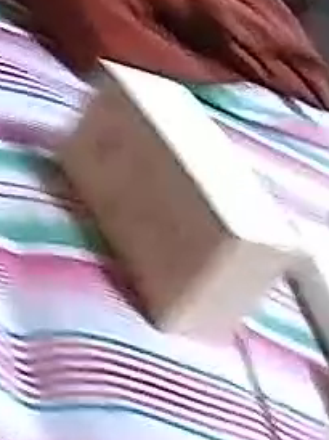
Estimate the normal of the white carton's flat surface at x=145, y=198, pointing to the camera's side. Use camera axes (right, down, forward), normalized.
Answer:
[-0.65, -0.10, -0.75]
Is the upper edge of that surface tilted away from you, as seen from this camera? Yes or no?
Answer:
yes
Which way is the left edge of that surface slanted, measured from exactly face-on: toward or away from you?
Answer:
away
